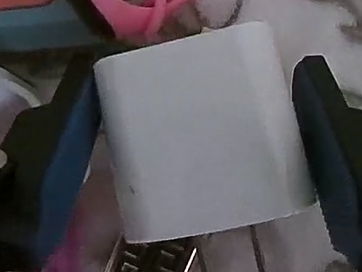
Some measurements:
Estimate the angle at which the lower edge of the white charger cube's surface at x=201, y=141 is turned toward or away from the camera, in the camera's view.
2° away
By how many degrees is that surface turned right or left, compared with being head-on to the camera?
7° left
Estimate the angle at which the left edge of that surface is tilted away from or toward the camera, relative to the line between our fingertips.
8° away
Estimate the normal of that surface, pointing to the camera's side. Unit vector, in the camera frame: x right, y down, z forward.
x=-0.16, y=0.02, z=-0.99
